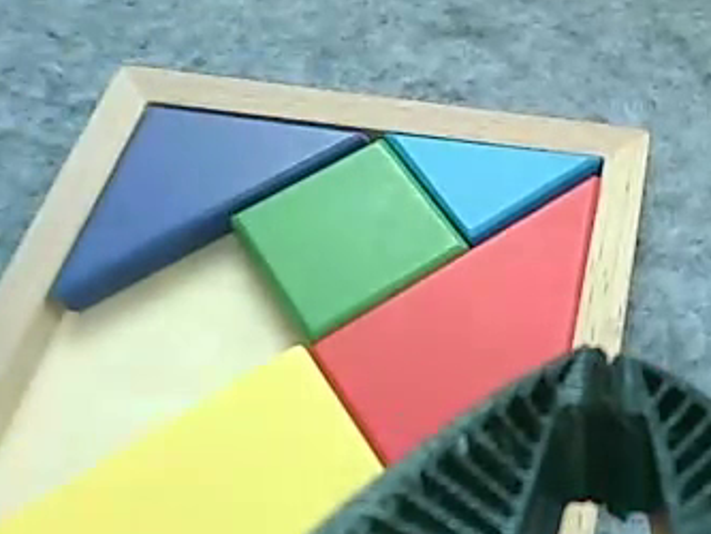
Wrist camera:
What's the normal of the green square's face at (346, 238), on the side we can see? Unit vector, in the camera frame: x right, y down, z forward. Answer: (-0.19, -0.51, -0.84)
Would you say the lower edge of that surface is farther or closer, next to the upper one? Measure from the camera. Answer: closer
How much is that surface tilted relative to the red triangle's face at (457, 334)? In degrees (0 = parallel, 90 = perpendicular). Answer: 1 degree
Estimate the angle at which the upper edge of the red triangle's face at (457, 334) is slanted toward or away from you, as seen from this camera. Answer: 26 degrees away from me
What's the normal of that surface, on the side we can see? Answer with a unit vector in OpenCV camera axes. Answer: (-0.18, -0.50, -0.85)
